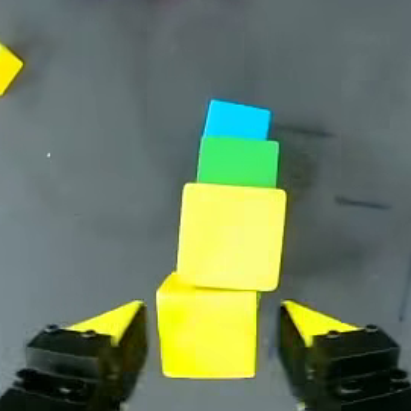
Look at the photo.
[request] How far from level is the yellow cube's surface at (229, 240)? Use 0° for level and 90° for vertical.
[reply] 1°.
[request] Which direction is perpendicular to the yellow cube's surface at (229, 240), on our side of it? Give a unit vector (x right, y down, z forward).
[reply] [-0.13, 0.01, -0.99]
